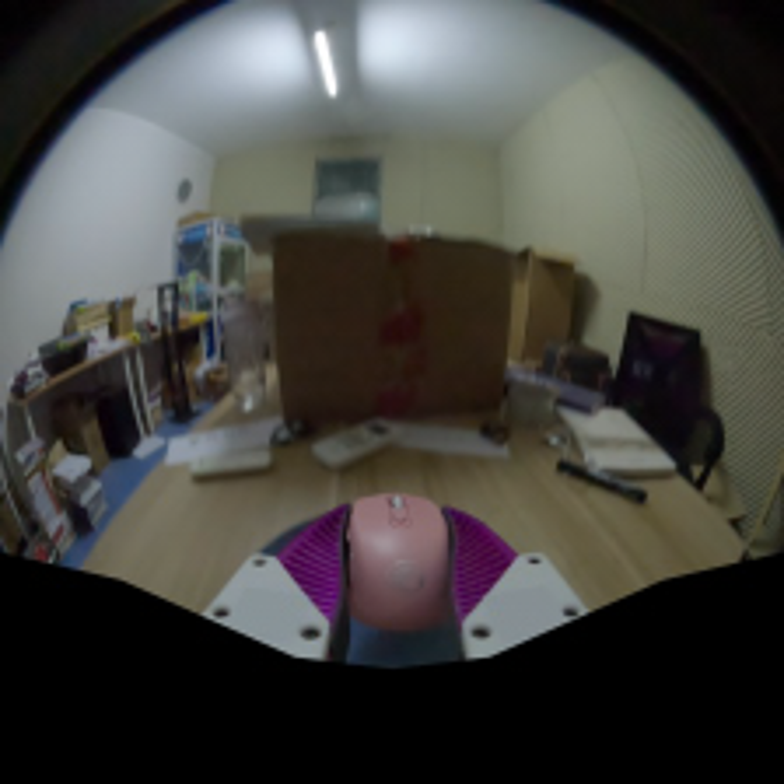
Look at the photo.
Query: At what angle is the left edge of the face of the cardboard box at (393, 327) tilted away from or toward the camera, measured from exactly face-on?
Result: 13° toward
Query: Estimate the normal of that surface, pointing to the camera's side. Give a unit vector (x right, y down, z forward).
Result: (0.21, 0.33, -0.92)
